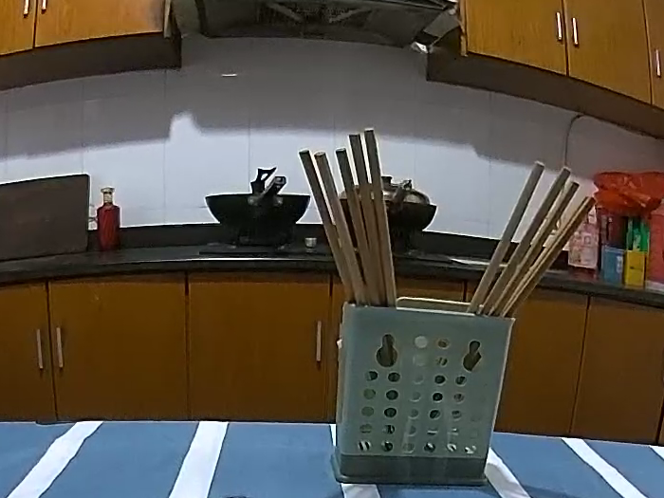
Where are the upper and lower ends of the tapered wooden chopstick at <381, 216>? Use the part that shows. <368, 128> and <392, 305>
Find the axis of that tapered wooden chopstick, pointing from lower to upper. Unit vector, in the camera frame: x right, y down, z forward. (-0.14, -0.93, -0.33)
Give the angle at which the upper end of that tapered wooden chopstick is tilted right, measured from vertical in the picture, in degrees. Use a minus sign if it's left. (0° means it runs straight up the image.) -8
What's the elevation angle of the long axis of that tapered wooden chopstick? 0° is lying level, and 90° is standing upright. 69°
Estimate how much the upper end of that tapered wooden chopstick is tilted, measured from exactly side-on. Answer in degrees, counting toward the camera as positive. 17
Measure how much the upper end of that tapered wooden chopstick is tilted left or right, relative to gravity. left by 10°
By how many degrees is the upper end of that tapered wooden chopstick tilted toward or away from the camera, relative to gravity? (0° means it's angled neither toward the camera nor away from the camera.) toward the camera by 19°
